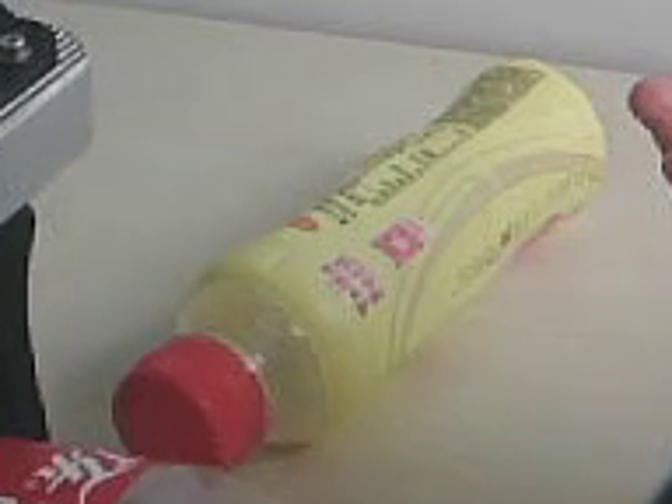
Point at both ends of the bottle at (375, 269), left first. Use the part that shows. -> (134, 456) and (590, 101)
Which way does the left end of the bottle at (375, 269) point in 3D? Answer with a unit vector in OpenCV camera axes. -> [-0.62, 0.46, -0.63]
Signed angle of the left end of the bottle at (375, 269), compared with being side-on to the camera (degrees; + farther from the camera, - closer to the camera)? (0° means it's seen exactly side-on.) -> -41
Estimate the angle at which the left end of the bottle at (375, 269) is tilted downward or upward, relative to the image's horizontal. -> down by 38 deg
